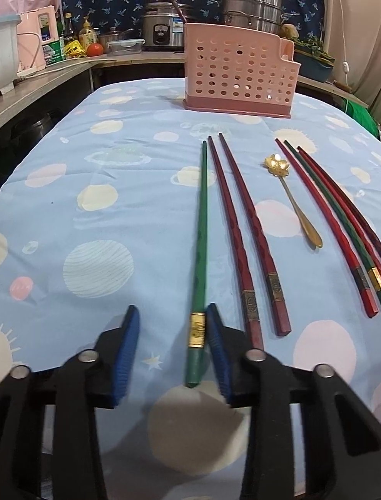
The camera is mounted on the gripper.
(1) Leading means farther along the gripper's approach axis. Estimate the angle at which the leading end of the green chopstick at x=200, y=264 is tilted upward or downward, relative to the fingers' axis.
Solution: Upward by 37 degrees
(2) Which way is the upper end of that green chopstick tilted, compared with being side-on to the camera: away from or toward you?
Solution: Away from me
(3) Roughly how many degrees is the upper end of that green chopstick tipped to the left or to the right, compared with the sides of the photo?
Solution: To the right by 3 degrees
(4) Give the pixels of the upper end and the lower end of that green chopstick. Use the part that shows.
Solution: x=203, y=140 and x=191, y=387
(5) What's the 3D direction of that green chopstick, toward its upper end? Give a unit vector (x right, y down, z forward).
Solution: x=0.06, y=-0.79, z=0.61
